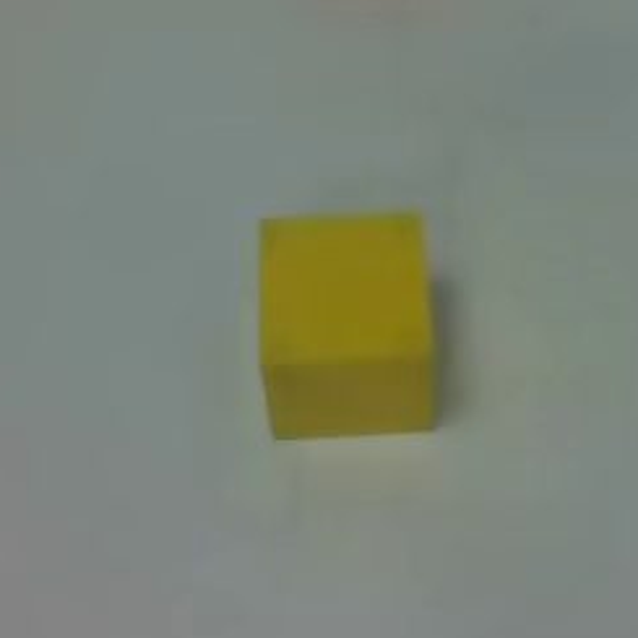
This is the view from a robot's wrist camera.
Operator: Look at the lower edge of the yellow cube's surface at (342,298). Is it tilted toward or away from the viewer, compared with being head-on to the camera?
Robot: Toward
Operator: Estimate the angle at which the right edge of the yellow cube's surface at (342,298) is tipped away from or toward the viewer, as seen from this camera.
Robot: 3 deg toward
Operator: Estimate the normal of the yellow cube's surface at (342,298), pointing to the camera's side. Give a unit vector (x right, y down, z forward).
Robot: x=-0.06, y=-0.52, z=-0.85
